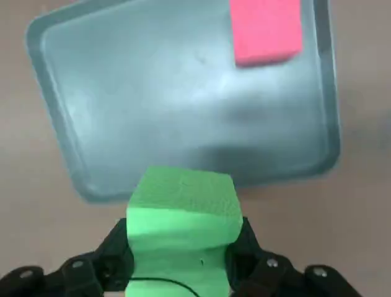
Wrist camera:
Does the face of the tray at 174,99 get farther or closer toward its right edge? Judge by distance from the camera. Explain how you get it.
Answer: Normal (right, down, forward): [-0.19, 0.22, -0.96]
Result: closer
